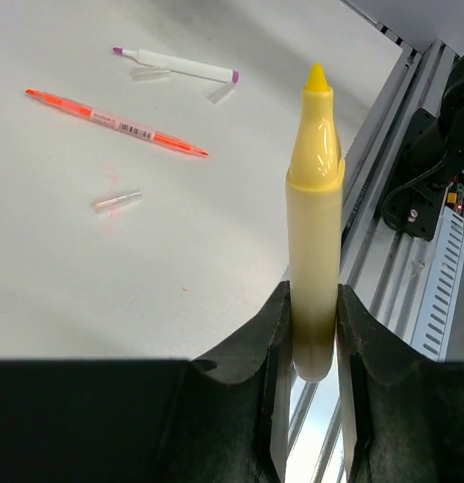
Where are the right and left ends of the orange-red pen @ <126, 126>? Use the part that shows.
<207, 155> and <26, 90>

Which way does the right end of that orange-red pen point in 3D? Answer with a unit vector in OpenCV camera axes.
(0.95, 0.28, 0.14)

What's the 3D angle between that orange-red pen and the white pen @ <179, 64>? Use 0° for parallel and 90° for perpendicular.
16 degrees.

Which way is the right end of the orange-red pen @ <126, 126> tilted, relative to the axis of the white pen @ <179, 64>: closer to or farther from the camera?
Closer.

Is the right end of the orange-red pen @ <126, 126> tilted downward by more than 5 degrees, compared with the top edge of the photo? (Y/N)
Y

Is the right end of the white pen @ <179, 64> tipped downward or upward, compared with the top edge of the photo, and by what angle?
Down by 13 degrees.

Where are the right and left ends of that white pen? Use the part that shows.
<238, 78> and <113, 49>

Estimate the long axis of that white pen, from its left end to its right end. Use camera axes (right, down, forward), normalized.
(0.96, 0.03, 0.28)

